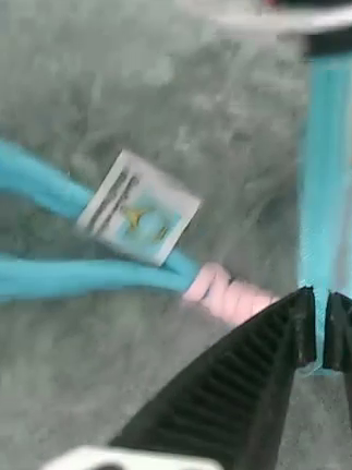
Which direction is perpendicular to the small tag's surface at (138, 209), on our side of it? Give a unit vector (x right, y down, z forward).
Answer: x=0.19, y=-0.08, z=-0.98
